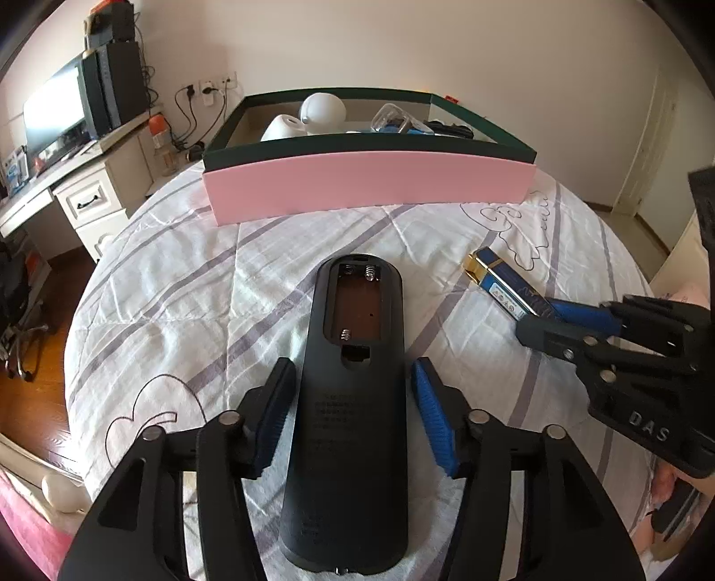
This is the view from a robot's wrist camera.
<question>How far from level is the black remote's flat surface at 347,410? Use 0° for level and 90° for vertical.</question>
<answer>5°.</answer>
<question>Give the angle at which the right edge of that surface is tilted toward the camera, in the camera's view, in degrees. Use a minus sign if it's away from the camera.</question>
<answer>-1</answer>
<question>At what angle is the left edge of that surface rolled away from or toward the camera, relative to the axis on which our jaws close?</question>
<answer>1° toward the camera.</answer>
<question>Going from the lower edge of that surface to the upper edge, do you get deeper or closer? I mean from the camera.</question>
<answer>Deeper.</answer>
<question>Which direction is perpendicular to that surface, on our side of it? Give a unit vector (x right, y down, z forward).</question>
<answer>x=0.04, y=-0.71, z=-0.71</answer>
